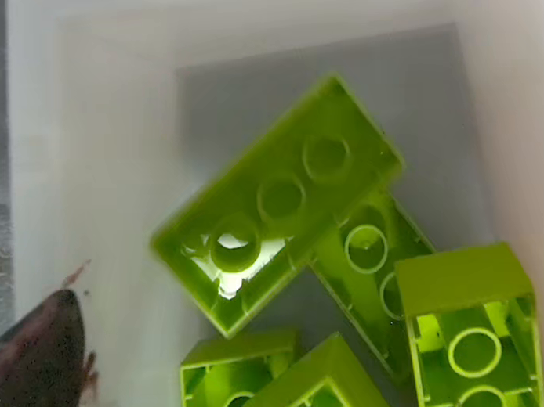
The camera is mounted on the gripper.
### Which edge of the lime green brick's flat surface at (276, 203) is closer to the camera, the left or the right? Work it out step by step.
Normal (right, down, forward): x=-0.15, y=0.08, z=-0.99
Result: Right

